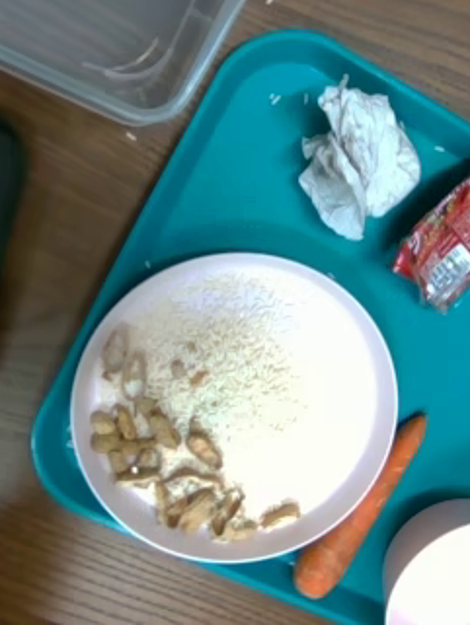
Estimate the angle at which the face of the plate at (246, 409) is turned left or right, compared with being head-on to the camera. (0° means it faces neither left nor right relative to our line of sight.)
7° right

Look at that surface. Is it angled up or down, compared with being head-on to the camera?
down

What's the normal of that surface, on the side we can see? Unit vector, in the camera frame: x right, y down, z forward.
x=0.10, y=0.20, z=-0.97

